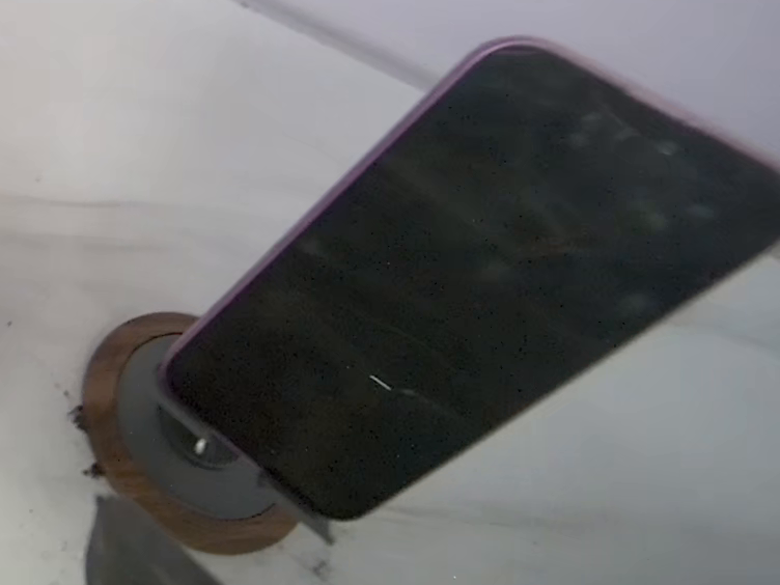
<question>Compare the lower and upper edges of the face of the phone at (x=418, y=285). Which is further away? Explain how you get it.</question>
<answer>Normal (right, down, forward): [0.03, 0.38, -0.93]
Result: the lower edge</answer>
